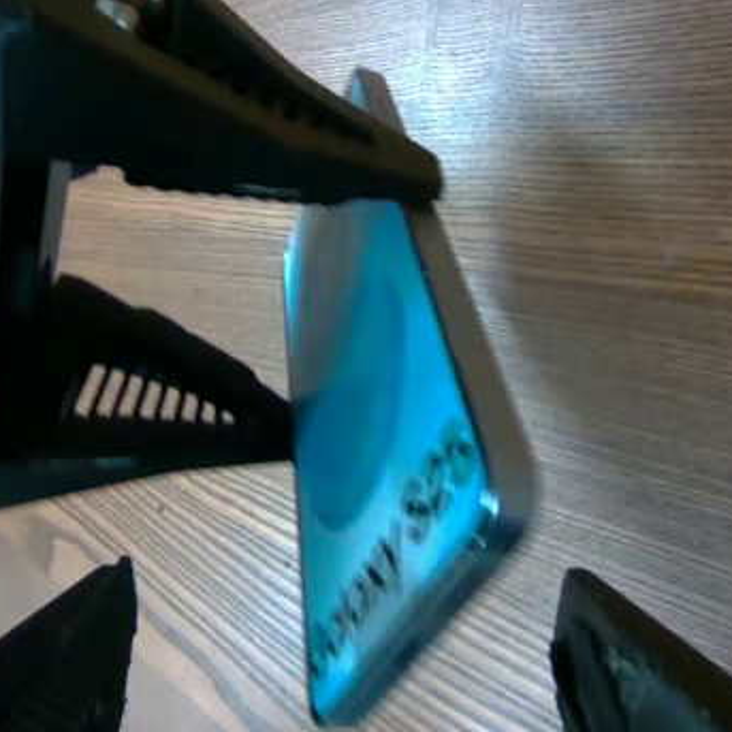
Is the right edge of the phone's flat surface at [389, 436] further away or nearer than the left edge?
nearer
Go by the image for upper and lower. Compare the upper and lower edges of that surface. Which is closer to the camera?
the lower edge
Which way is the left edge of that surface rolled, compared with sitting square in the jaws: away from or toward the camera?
away from the camera
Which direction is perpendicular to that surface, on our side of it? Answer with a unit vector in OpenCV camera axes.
[-0.92, -0.20, -0.34]
